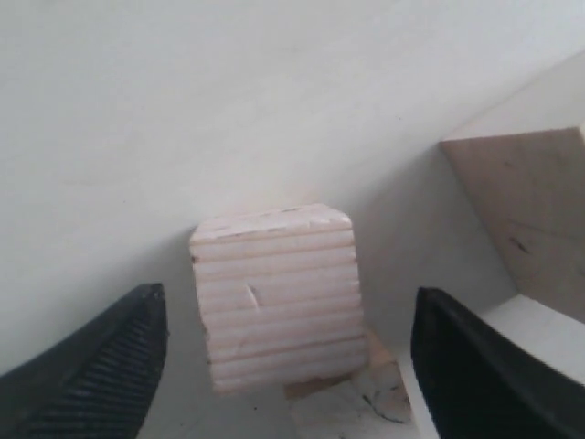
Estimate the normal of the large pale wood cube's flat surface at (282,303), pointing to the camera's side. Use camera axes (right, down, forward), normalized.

[0.13, 0.12, -0.98]

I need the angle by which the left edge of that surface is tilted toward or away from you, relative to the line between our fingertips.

7° toward

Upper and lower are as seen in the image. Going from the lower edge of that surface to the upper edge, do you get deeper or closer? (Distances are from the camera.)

closer

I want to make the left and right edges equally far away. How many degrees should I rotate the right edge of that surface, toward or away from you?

turn it 7° toward me

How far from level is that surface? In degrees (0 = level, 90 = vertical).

1°

